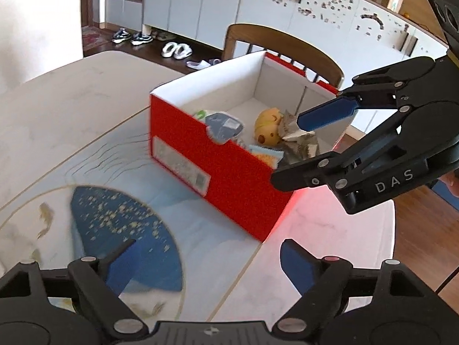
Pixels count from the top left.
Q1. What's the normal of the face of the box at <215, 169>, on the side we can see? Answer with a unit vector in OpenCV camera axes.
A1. (-0.58, 0.49, -0.65)

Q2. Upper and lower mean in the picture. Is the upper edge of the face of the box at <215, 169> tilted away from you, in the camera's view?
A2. no

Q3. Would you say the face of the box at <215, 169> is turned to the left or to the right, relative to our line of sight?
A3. left

